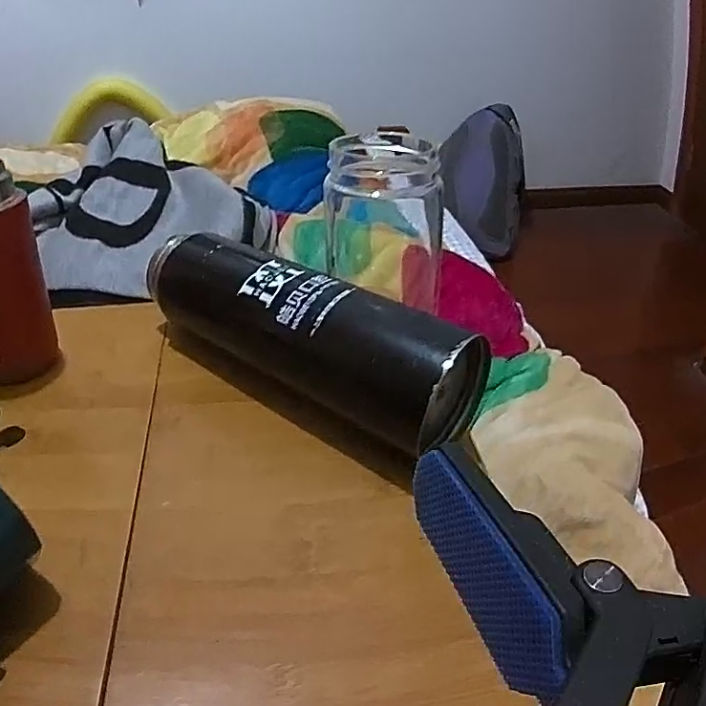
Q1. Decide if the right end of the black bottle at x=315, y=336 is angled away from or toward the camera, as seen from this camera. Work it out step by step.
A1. Ends: right x=476, y=415; left x=152, y=257
Axis, left to right (right, down, forward): x=0.78, y=0.38, z=-0.50
Result: Toward.

